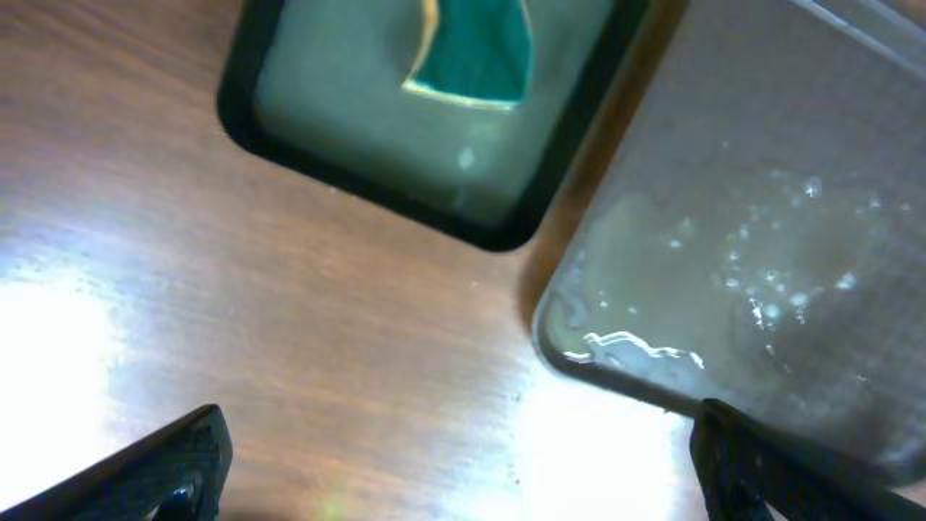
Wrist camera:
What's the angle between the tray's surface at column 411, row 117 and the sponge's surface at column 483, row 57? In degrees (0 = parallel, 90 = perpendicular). 5°.
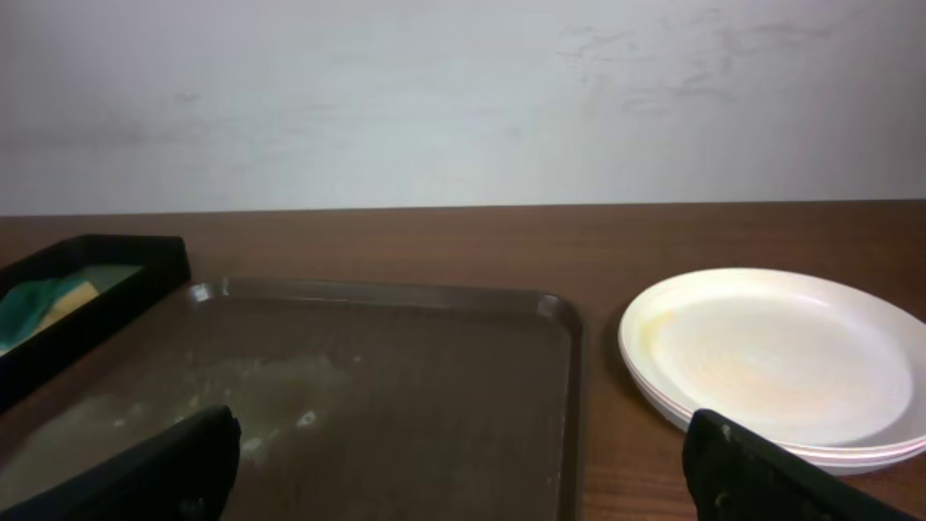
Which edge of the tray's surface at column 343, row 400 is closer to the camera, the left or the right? The right edge.
